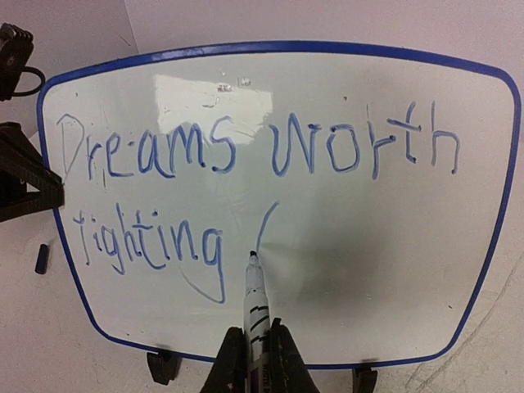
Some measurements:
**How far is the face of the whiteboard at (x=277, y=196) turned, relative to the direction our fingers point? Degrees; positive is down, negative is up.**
-8

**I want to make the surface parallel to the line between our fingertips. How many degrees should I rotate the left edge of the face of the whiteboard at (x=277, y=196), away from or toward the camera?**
Turn it 8 degrees toward the camera.

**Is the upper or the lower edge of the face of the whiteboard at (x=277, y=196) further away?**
The lower edge.

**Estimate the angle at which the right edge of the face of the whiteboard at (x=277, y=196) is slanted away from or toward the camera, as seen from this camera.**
3 degrees toward the camera.

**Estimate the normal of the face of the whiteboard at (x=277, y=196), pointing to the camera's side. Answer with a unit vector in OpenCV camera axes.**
[-0.11, 0.32, -0.94]

